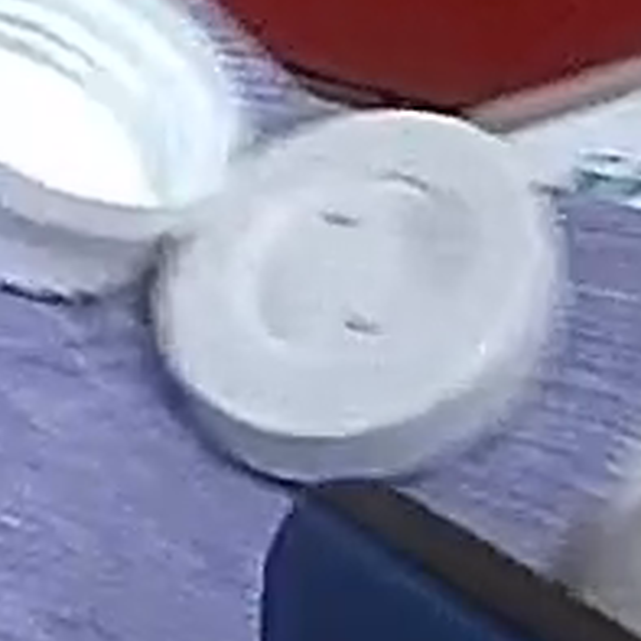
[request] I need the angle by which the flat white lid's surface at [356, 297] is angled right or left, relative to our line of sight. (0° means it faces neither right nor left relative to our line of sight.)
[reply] 14° left
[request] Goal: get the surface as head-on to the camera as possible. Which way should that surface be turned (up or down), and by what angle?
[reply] turn it 36° down
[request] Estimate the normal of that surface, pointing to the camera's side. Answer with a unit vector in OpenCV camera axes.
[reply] (-0.21, -0.56, -0.80)
